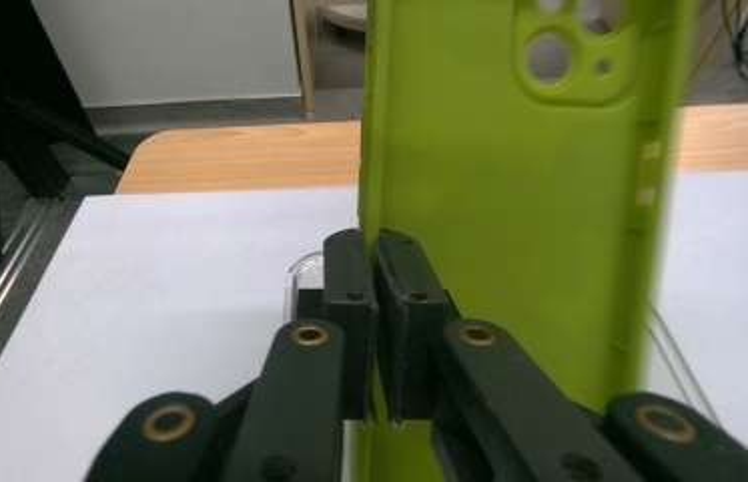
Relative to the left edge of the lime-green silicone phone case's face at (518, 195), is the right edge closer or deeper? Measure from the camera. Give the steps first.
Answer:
Normal (right, down, forward): (0.17, 0.14, -0.98)
Result: deeper
